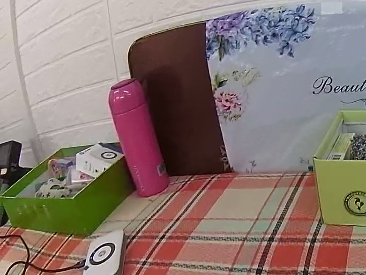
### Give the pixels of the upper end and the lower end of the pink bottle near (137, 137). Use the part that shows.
(123, 80) and (155, 194)

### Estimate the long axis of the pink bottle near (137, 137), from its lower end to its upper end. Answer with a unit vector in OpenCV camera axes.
x=-0.26, y=-0.91, z=-0.32

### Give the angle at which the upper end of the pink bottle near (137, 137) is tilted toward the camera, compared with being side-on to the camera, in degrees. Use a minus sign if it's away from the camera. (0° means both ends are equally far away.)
17

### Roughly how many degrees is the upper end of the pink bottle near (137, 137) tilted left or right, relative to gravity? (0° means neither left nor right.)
0°

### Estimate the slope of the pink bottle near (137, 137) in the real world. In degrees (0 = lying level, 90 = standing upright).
89°

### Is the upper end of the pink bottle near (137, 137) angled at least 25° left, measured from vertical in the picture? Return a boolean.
False

